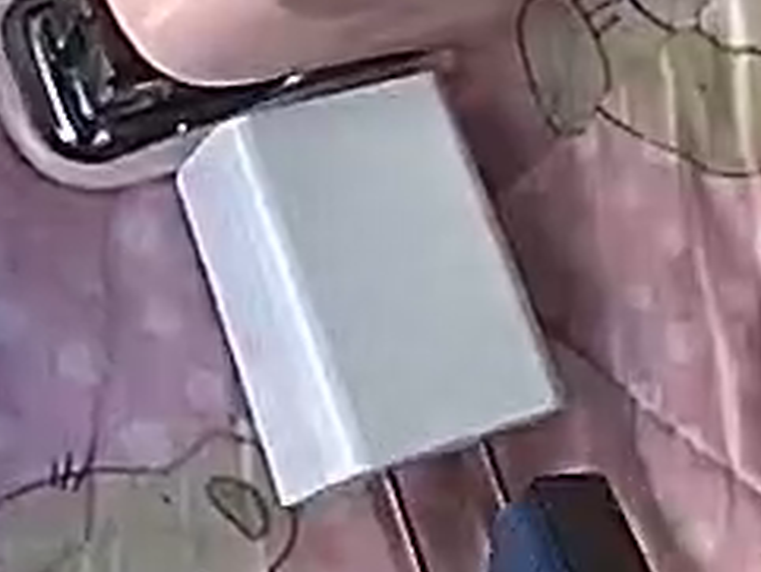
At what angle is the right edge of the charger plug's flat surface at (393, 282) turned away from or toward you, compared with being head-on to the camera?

Away from me by 22°

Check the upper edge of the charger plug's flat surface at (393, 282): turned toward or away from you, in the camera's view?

Away from me

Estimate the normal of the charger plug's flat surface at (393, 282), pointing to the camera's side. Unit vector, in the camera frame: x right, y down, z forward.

x=0.35, y=-0.27, z=-0.90

